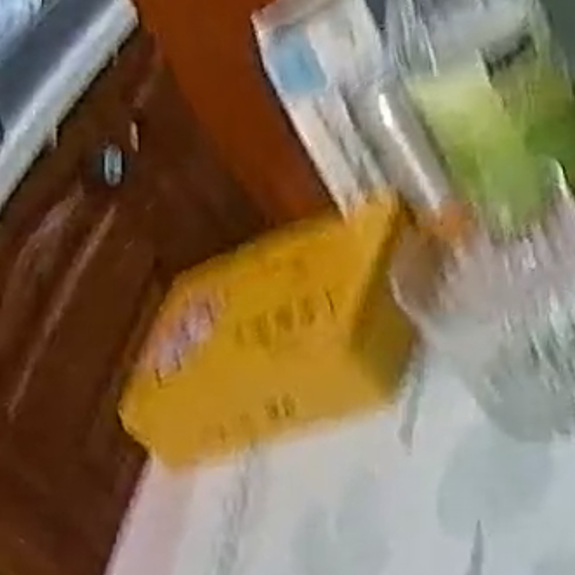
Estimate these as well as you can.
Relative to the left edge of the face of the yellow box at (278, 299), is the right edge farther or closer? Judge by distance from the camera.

closer

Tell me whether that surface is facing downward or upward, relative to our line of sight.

up

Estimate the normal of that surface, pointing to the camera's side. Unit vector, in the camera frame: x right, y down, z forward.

(-0.59, -0.66, -0.46)

